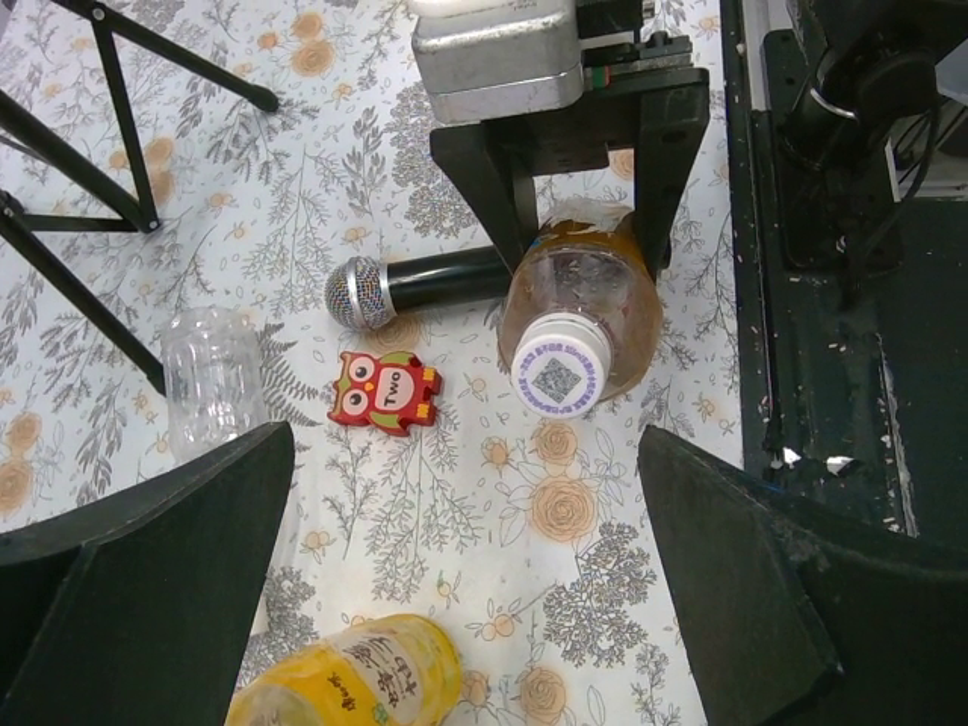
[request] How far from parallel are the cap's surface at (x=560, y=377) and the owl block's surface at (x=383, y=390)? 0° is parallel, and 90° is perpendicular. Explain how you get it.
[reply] Normal (right, down, forward): x=-0.24, y=0.39, z=-0.89
Other normal: x=-0.15, y=-0.31, z=-0.94
Result: 41°
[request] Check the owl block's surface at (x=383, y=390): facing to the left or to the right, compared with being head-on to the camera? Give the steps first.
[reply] Normal (right, down, forward): x=-0.15, y=-0.31, z=-0.94
Result: left
